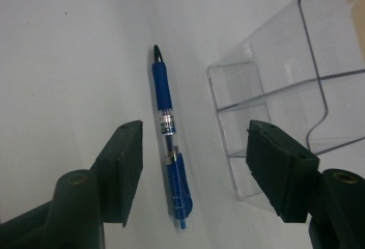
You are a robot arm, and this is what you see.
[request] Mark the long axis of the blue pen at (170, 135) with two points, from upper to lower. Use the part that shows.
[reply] (154, 45) and (186, 228)
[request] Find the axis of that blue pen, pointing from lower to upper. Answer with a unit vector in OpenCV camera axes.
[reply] x=-0.17, y=-0.98, z=0.06
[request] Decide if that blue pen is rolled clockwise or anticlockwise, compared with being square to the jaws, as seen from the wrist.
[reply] anticlockwise
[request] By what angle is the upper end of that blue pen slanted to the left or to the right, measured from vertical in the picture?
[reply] left by 10 deg
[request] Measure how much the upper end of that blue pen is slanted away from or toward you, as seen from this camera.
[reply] away by 2 deg
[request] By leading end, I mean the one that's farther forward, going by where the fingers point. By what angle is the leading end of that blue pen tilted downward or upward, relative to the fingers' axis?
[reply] up by 68 deg
